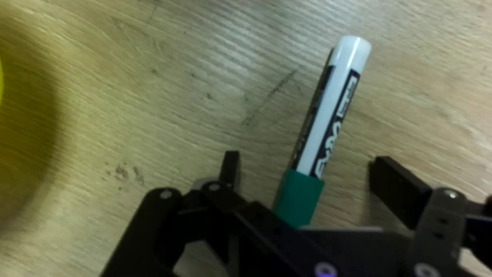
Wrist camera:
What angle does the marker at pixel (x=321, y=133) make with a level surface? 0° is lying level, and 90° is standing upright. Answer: 2 degrees
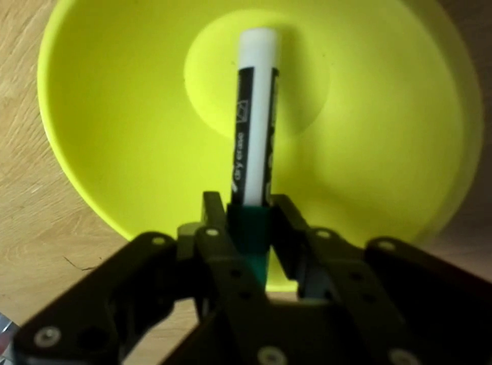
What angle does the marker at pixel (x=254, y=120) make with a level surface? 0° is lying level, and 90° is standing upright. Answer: 37 degrees
